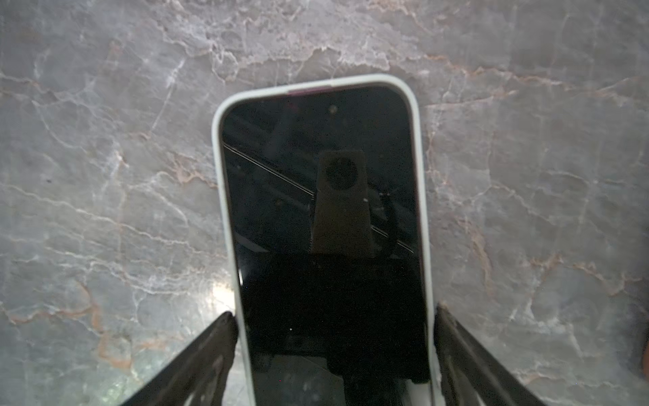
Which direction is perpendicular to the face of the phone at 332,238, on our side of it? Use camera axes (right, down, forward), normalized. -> (-0.07, 0.06, -1.00)
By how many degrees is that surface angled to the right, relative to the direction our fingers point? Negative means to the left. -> -3
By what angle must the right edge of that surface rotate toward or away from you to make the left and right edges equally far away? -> turn it 2 deg away from me
